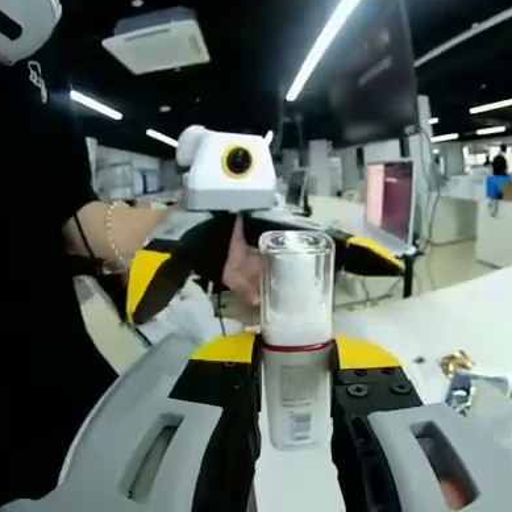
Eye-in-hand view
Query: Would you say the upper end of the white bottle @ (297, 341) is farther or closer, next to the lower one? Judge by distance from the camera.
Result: closer
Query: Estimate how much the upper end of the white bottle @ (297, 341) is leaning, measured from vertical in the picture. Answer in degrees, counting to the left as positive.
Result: 1
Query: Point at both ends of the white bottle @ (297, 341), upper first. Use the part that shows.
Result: (295, 231) and (299, 449)
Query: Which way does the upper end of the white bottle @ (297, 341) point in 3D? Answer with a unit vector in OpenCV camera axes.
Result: (-0.03, -0.98, -0.19)
